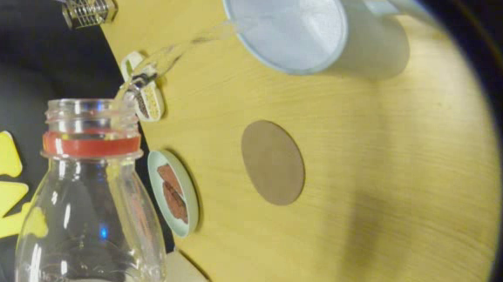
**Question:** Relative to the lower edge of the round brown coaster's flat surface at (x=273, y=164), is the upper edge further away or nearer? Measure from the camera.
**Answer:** nearer

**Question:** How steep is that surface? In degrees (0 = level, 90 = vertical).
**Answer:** 1 deg

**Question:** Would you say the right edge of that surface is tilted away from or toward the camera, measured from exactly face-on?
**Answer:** toward

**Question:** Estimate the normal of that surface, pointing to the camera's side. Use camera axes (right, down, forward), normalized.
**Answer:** x=-0.79, y=0.17, z=-0.59

